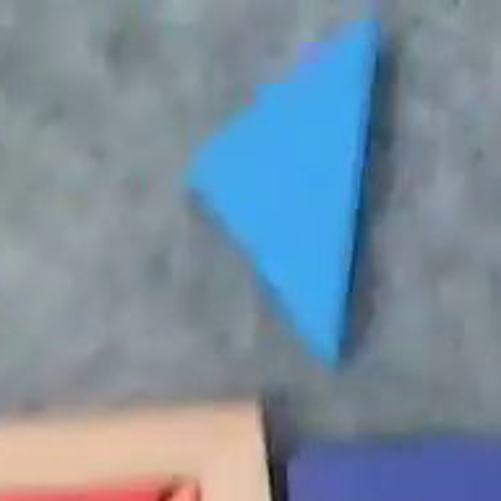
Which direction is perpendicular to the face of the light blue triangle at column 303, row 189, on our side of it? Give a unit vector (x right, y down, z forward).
x=0.01, y=-0.25, z=-0.97
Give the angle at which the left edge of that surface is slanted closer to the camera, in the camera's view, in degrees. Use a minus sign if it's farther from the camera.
3
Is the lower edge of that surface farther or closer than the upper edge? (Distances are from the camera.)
Closer
